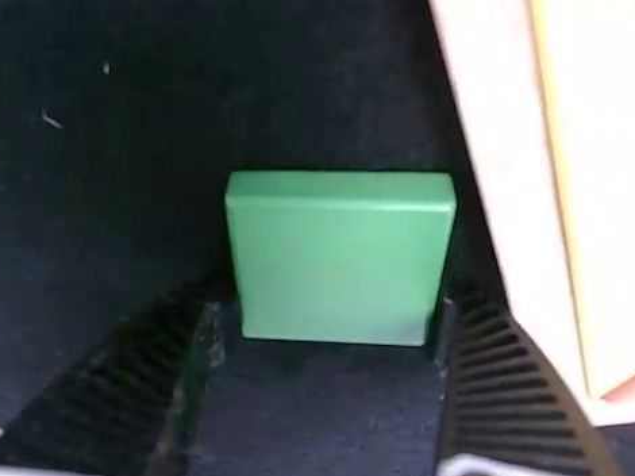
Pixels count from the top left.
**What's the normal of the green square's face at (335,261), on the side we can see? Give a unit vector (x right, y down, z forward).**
(-0.04, 0.69, -0.72)

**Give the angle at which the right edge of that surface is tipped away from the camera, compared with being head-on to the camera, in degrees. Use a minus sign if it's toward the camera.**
-2

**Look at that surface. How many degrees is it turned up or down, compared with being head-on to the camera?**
down by 46 deg

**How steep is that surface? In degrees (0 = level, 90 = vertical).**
1 deg

